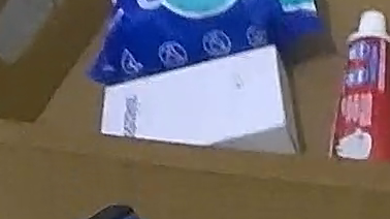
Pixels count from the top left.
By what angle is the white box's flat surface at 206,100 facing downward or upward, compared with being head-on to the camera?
up by 50°

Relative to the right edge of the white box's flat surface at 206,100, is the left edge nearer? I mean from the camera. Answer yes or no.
no

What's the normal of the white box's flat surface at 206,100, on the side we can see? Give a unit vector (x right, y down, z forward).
(-0.32, -0.72, -0.62)

